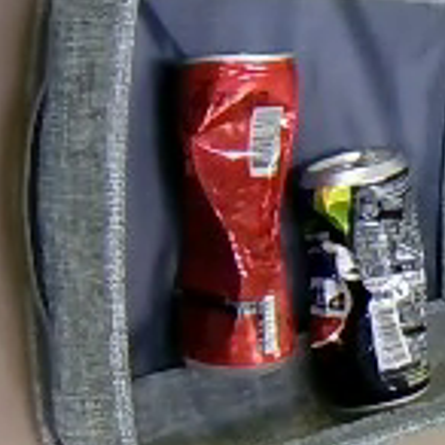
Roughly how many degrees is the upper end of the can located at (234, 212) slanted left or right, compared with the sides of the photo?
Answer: 1° right
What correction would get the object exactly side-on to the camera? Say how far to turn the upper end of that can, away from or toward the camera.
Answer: turn it 7° away from the camera
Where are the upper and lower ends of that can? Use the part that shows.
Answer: (240, 57) and (236, 367)
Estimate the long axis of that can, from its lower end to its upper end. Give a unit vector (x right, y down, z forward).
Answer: x=-0.01, y=-0.99, z=-0.13
